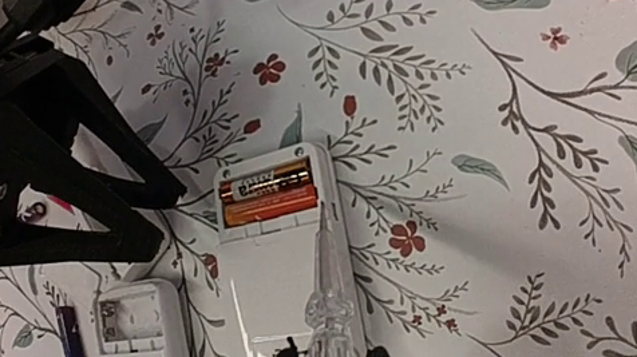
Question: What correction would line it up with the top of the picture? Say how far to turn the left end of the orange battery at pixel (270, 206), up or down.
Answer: turn it up by 13°

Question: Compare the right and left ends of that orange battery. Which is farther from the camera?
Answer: the left end

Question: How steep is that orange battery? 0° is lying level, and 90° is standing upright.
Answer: 1°

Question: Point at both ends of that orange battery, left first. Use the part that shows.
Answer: (224, 217) and (317, 195)

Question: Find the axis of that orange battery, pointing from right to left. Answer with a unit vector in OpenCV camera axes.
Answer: [-0.91, 0.24, 0.34]

